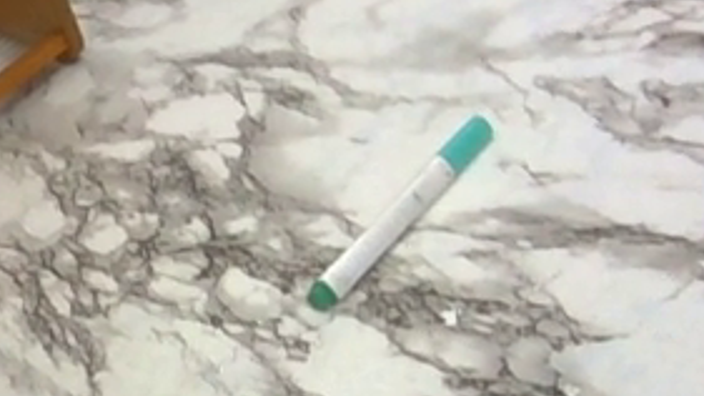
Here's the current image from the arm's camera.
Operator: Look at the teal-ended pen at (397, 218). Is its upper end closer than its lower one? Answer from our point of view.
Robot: Nope
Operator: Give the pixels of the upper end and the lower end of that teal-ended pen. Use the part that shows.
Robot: (489, 122) and (313, 308)
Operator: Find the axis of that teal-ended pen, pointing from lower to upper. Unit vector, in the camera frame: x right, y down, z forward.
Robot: x=0.53, y=-0.61, z=0.59
